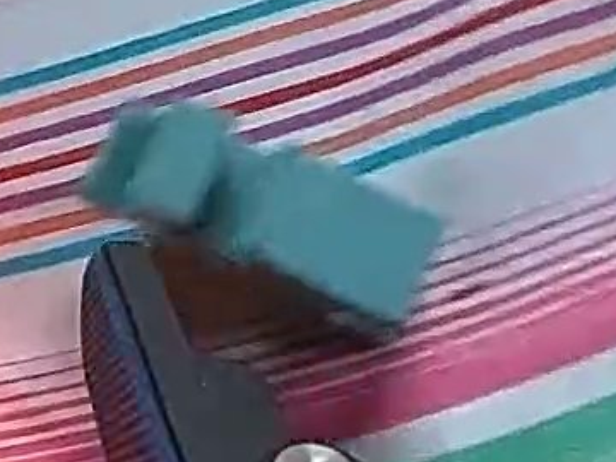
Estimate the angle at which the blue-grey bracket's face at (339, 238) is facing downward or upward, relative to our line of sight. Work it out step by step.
Normal (right, down, forward): (0.25, -0.10, -0.96)
Result: up by 5°
